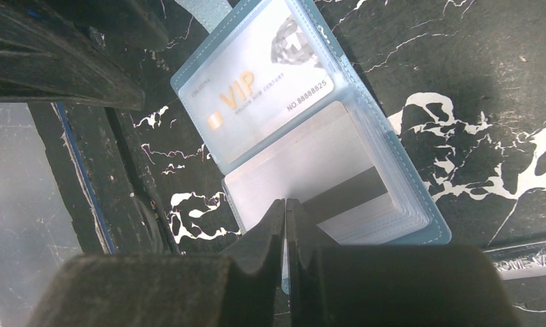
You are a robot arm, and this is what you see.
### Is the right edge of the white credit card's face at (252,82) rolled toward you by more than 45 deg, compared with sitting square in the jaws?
nope

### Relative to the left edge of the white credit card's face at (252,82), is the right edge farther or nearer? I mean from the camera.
nearer

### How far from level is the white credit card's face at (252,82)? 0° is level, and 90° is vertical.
1 deg

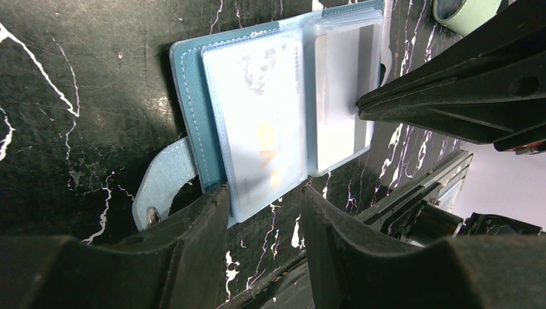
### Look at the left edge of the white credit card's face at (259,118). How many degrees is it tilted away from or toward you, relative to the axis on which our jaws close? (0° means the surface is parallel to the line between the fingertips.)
40 deg toward

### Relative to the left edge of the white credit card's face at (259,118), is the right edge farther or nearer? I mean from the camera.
farther

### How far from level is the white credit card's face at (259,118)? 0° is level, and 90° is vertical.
2 deg

